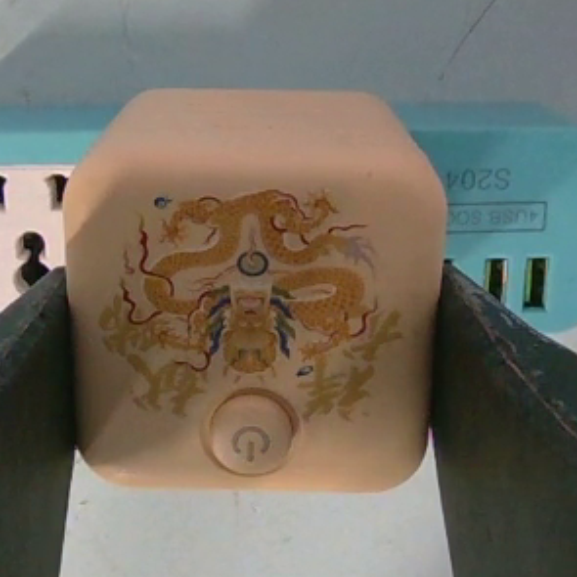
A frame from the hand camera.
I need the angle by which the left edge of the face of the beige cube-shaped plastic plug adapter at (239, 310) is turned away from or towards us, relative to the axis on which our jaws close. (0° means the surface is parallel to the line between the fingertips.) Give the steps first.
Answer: Normal (right, down, forward): (0.05, 0.35, -0.93)
Line between the fingertips: (1.00, -0.01, 0.02)
Result: Towards by 1 degree.
